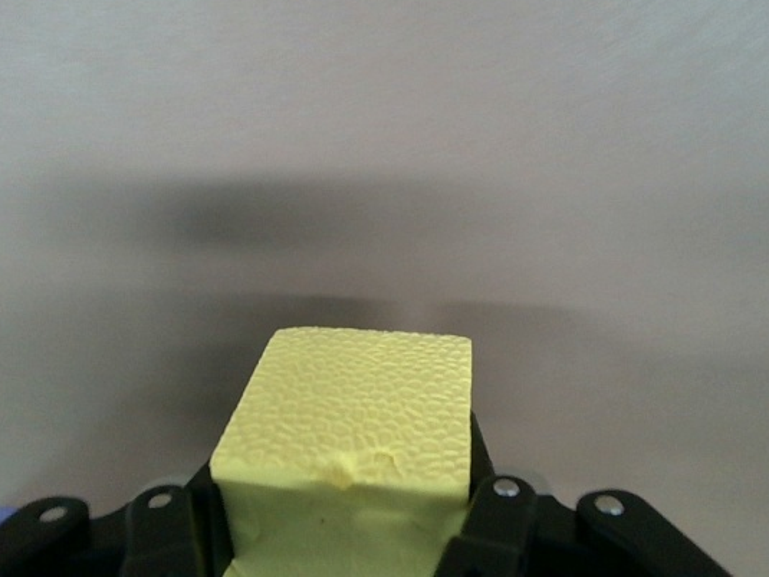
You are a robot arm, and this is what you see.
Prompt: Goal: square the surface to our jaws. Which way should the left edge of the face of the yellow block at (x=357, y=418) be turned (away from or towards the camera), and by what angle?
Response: Turn it away from the camera by 1 degree.

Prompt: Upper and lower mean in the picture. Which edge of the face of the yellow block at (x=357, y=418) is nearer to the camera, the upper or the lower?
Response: The lower edge.

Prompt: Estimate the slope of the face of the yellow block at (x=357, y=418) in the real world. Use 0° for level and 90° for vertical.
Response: 83 degrees.

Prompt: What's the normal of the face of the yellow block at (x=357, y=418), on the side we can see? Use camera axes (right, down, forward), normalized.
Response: x=0.00, y=-0.90, z=-0.43

